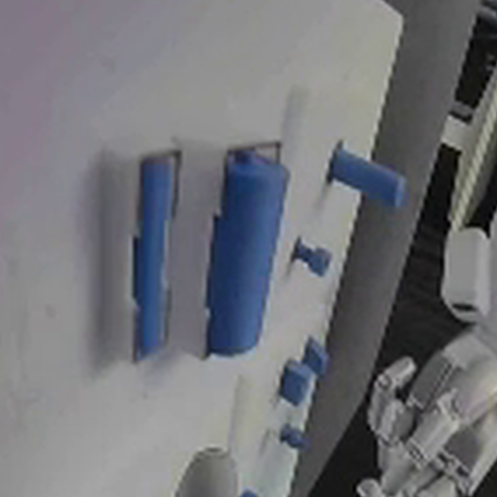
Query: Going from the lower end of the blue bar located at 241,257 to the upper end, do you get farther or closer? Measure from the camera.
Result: Closer.
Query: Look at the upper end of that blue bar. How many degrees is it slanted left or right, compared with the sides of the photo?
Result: 11° right.
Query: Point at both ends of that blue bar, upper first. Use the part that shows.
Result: 262,156 and 223,357
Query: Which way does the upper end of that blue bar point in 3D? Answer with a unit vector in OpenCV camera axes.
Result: [0.22, -0.93, -0.30]
